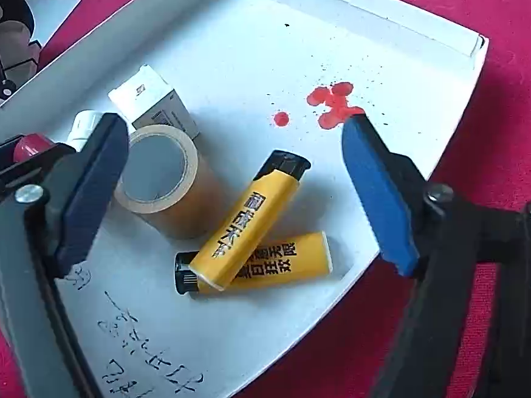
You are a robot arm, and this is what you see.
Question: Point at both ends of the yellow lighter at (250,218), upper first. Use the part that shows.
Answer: (294,152) and (204,282)

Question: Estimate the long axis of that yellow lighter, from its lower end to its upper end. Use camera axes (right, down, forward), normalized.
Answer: (0.52, -0.83, 0.18)

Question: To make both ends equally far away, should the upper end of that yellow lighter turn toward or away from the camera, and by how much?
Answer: turn it toward the camera by 7°

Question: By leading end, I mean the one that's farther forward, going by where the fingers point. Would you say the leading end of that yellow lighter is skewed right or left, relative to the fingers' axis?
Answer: right

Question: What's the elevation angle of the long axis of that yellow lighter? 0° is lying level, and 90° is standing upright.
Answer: 2°

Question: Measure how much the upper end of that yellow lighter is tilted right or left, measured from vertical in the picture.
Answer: right by 35°

